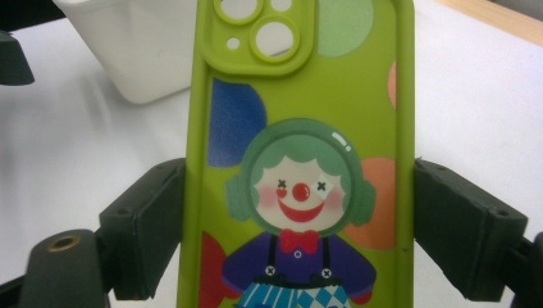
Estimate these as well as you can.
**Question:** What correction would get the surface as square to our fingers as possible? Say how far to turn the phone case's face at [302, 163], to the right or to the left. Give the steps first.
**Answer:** Normal (right, down, forward): x=-0.04, y=-0.06, z=-1.00
Fingers: x=-0.01, y=-0.31, z=0.95
Result: Turn it 3 deg to the right.

